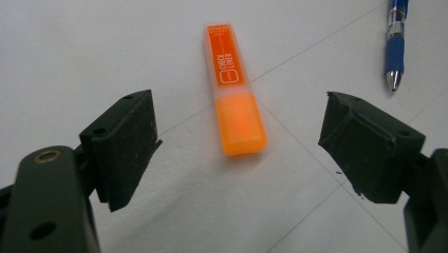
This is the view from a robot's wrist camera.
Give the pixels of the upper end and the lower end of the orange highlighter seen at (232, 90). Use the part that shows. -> (215, 23) and (248, 153)
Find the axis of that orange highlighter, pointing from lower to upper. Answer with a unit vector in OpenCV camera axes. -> (-0.17, -0.85, 0.50)
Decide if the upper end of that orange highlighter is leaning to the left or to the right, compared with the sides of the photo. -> left
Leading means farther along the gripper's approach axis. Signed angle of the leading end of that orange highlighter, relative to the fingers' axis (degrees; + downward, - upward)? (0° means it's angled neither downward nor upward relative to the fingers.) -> -42
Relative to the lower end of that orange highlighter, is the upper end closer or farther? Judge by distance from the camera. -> farther
